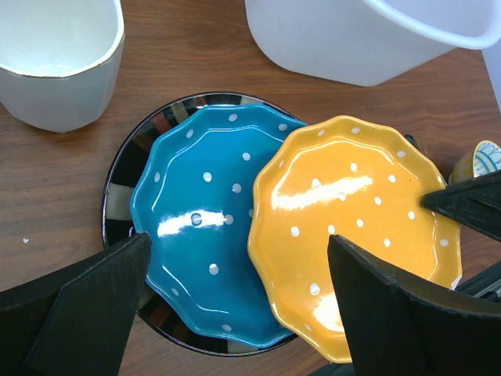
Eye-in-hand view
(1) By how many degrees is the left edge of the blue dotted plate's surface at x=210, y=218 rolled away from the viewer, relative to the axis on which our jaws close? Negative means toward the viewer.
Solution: -23
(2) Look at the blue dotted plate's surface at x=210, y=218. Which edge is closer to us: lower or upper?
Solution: lower
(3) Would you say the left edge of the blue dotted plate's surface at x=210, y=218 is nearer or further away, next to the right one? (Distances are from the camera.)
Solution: nearer
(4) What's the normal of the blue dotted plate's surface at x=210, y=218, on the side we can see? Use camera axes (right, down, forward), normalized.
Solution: [0.38, -0.24, -0.89]
